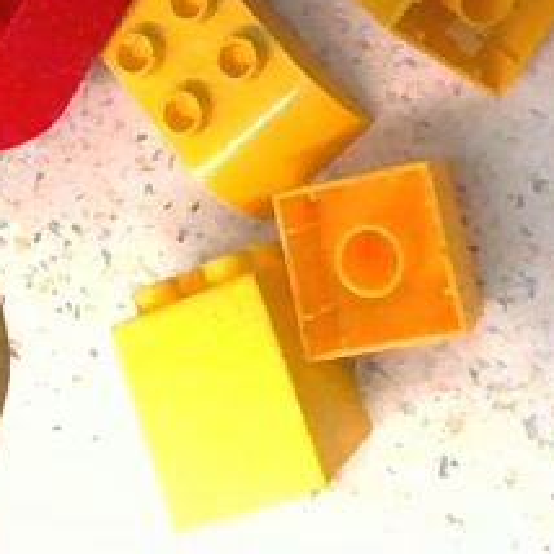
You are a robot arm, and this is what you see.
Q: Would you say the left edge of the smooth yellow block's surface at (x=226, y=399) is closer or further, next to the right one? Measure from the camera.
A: Further
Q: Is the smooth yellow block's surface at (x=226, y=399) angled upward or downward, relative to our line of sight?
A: Downward
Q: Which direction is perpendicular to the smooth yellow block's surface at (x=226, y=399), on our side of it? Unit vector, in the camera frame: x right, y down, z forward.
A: x=-0.32, y=0.14, z=-0.94
